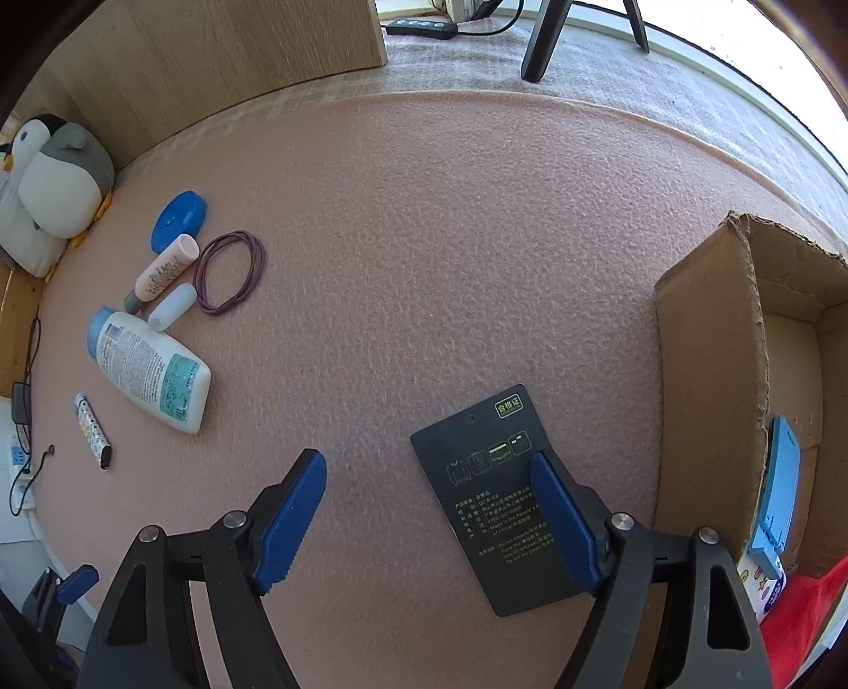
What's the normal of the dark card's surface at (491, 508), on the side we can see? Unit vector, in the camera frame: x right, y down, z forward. [-0.14, -0.19, -0.97]
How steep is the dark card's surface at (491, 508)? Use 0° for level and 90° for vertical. 1°
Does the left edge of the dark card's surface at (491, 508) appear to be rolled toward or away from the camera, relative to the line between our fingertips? Away
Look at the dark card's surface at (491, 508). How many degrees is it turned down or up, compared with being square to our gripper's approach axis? Up by 22°
